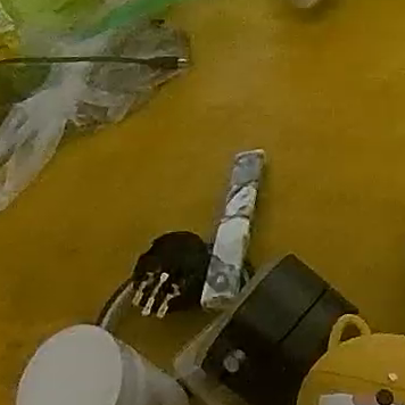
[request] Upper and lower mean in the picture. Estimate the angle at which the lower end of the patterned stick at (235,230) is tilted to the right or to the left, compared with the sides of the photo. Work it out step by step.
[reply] Ends: lower (220,311); upper (251,149)
Result: To the left by 11 deg.
